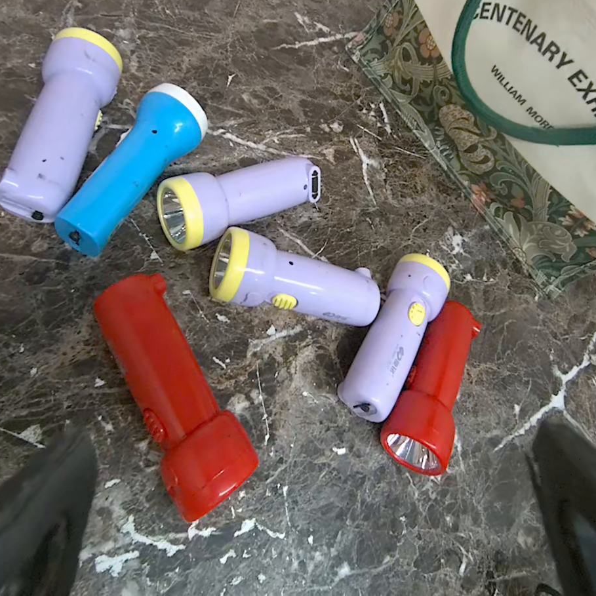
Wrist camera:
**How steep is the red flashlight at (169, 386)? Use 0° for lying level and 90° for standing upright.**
3°.

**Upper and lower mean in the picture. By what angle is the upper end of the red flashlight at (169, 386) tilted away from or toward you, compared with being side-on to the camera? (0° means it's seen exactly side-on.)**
Away by 5°.

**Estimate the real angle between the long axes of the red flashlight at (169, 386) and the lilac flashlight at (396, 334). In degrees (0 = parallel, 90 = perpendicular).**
67°.

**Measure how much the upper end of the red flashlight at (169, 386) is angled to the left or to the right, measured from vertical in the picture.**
Left by 26°.

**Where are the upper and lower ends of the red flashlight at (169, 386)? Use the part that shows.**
(118, 281) and (223, 500)

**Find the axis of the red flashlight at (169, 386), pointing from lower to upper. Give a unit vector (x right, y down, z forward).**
(-0.53, -0.84, 0.09)

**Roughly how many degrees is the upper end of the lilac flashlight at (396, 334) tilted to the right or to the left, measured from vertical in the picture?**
Right by 24°.

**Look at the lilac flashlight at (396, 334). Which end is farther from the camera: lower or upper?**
Upper.

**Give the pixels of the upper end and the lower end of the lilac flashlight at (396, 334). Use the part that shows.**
(430, 257) and (359, 416)

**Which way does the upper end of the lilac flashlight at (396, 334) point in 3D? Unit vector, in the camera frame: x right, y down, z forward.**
(0.51, -0.74, 0.44)

